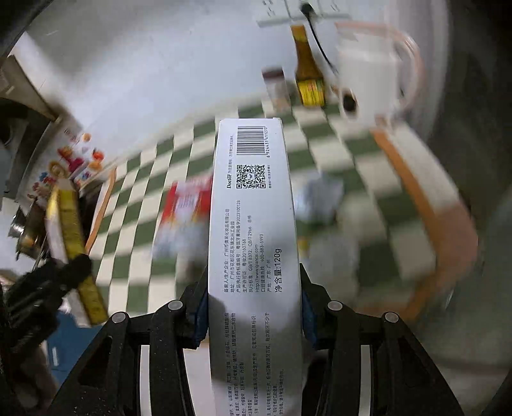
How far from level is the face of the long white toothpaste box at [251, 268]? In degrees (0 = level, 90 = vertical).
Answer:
19 deg
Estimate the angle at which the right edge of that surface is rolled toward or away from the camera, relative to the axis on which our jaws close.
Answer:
1 deg away
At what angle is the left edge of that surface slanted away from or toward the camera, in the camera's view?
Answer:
0 deg
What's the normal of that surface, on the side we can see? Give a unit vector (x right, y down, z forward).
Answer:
[0.02, -0.41, -0.91]
